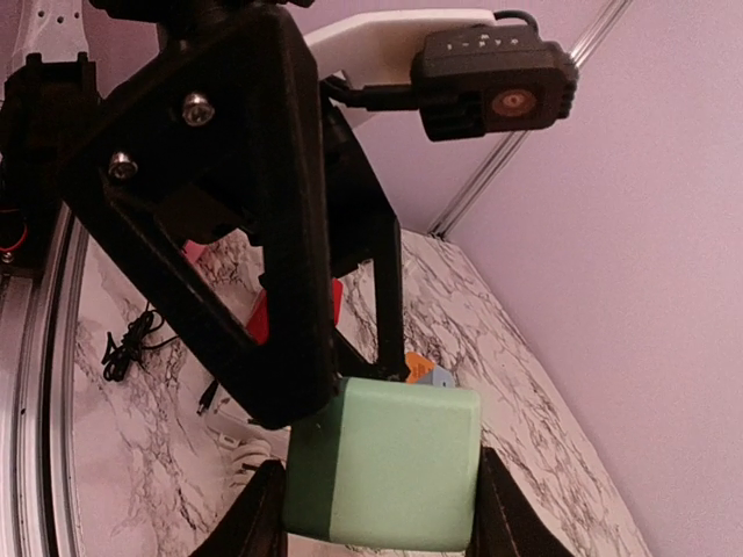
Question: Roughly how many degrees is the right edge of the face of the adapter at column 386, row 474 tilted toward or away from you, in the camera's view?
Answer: toward by 1 degree

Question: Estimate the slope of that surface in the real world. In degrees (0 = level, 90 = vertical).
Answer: 47 degrees

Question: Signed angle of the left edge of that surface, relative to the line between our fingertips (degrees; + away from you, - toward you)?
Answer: 5

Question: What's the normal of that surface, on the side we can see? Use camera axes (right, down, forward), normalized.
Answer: [-0.06, -0.37, -0.93]

